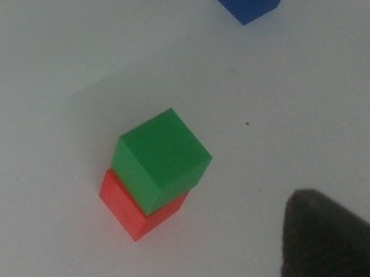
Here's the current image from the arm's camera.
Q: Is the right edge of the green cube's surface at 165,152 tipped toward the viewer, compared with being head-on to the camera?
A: No
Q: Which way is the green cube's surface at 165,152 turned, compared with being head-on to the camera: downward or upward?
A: Upward
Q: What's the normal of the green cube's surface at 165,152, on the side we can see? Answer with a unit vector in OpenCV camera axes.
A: (0.23, -0.35, -0.91)
